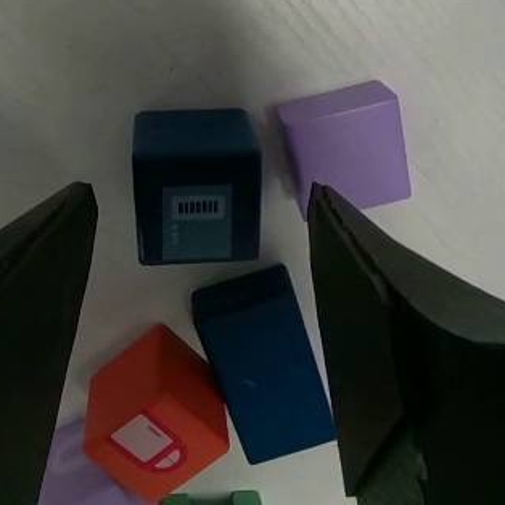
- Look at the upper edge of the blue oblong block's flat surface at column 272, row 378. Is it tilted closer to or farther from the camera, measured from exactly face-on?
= Closer
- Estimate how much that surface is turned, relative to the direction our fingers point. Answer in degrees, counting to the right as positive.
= 7
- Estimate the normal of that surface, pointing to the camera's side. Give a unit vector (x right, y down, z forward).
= x=0.14, y=0.50, z=-0.85
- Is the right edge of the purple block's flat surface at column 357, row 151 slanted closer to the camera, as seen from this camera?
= No
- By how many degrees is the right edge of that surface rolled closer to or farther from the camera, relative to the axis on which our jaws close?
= Farther by 5°
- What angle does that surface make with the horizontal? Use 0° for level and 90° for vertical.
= 1°
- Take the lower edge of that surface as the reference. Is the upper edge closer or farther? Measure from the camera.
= Closer
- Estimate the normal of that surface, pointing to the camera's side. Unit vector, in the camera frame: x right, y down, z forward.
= x=0.12, y=0.52, z=-0.85
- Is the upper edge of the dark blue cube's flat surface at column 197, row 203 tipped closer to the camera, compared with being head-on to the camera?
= Yes
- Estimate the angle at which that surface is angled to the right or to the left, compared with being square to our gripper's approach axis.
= Right by 6°
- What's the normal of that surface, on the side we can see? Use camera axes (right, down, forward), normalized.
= x=0.13, y=0.52, z=-0.84
